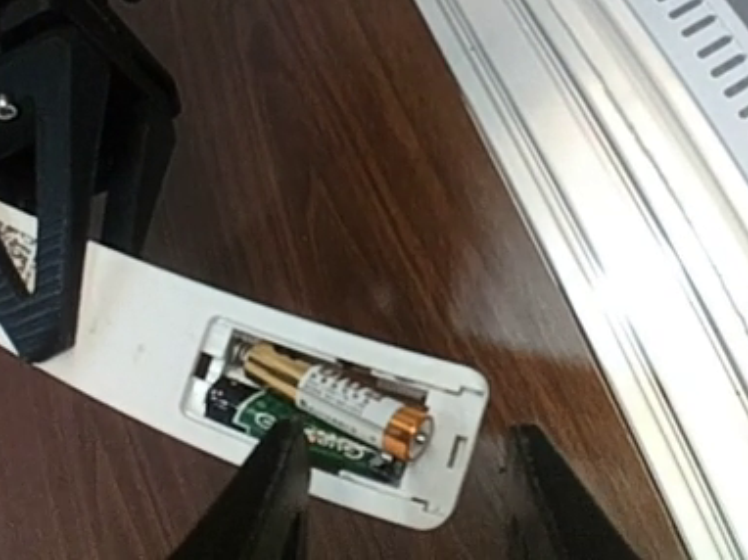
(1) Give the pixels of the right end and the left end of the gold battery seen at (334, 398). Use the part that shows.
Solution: (429, 440) and (240, 352)
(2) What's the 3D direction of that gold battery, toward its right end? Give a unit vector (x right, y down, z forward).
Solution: (0.86, 0.32, -0.40)
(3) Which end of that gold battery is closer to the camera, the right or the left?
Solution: the right end
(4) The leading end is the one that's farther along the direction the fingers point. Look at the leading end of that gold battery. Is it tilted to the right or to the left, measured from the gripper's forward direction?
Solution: to the left
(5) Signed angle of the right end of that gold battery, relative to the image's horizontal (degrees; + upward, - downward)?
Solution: -25
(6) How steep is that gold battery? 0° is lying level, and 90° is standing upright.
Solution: 3°
